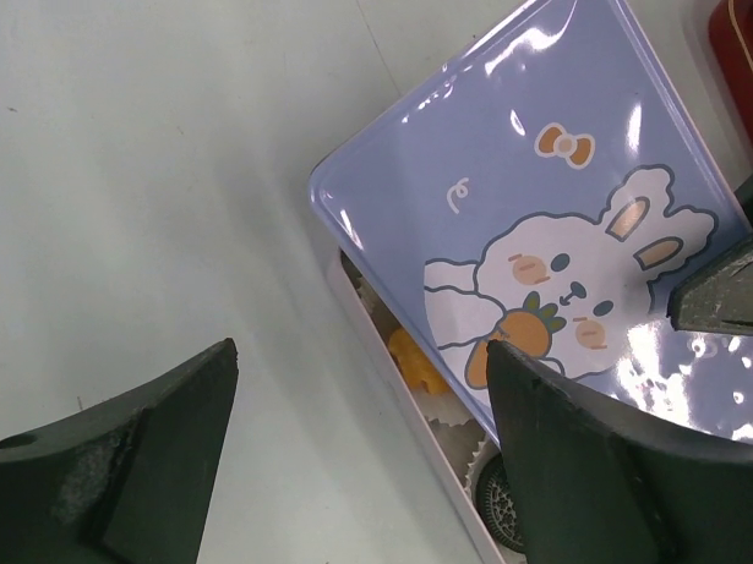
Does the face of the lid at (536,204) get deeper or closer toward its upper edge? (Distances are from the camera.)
closer
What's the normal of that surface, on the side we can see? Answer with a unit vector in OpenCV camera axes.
[-0.02, 0.30, -0.95]
